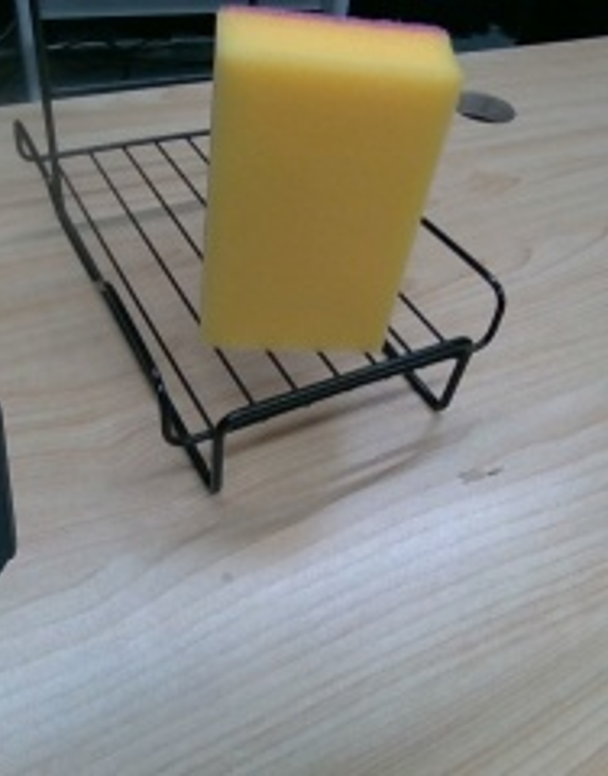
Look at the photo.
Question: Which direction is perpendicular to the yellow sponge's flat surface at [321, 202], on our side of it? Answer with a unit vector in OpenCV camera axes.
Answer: x=0.11, y=0.71, z=-0.69

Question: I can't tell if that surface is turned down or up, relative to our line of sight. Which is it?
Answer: down

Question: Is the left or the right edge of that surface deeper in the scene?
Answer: the right edge

